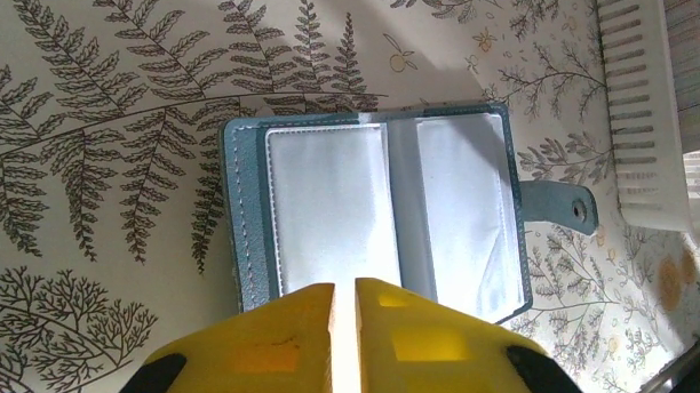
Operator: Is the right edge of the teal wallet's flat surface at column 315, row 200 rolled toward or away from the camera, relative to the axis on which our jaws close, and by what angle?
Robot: 41 degrees away
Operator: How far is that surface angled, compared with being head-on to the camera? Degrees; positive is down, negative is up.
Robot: 3
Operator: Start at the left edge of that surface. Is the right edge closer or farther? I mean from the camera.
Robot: Farther
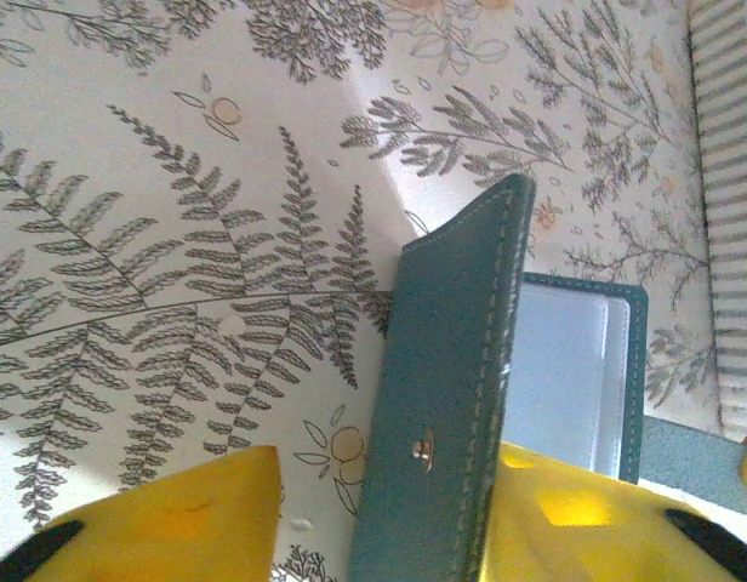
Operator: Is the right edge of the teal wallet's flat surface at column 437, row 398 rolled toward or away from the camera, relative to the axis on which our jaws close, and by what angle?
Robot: 71 degrees toward
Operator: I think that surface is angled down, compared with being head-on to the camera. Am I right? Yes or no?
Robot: No
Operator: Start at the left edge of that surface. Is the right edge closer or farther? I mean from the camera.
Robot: Closer
